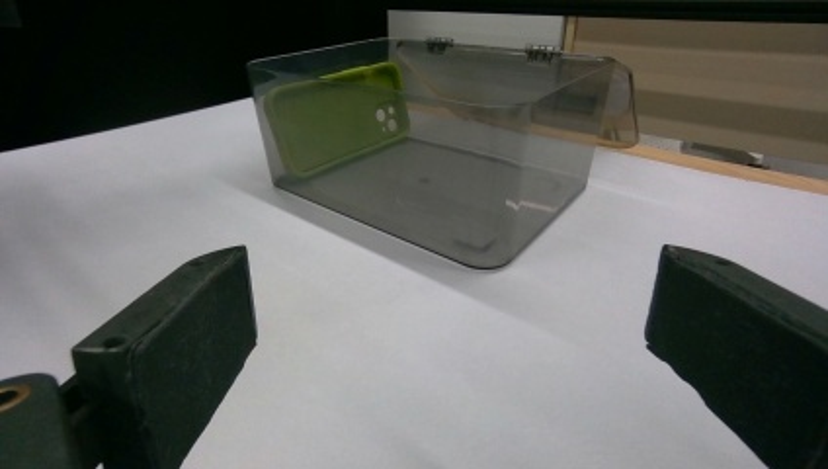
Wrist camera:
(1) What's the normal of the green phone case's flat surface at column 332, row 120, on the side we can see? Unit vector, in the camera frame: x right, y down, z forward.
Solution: [-0.63, 0.43, -0.65]
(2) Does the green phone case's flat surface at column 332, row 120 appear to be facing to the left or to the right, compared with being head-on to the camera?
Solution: To the left
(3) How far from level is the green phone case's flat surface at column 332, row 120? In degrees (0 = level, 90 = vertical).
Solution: 89°
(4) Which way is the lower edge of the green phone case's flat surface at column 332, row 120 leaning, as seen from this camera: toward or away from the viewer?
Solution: Away from the viewer
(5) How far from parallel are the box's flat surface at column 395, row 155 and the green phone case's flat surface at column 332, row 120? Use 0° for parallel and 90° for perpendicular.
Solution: 1°
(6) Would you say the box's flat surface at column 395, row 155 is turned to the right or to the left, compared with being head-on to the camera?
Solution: To the left
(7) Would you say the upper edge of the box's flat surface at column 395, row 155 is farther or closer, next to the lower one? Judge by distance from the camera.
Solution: Closer
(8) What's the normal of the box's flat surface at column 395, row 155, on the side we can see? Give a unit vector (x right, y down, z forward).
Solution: [-0.62, 0.44, -0.65]
